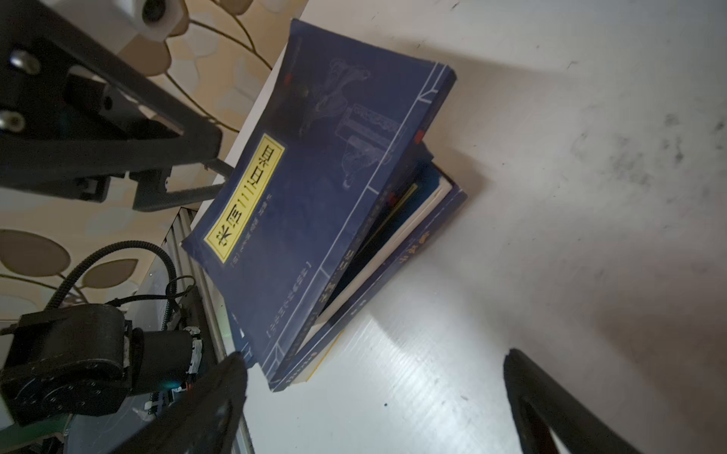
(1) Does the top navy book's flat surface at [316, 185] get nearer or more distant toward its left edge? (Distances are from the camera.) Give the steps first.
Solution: Normal (right, down, forward): x=-0.54, y=-0.15, z=-0.83
Result: more distant
